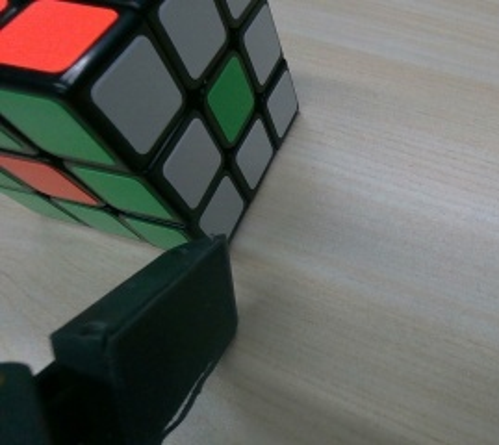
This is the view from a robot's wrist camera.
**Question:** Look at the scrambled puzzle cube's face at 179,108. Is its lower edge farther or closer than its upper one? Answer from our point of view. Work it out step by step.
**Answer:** Normal (right, down, forward): x=0.86, y=0.21, z=-0.46
Result: farther

